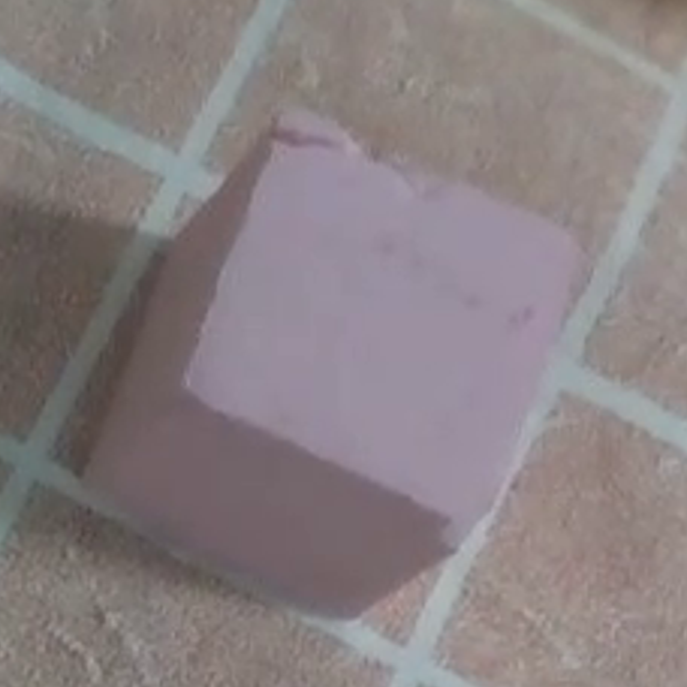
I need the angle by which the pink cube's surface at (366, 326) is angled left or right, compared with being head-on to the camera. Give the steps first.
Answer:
Normal (right, down, forward): [0.38, -0.37, -0.85]
Result: right by 25°
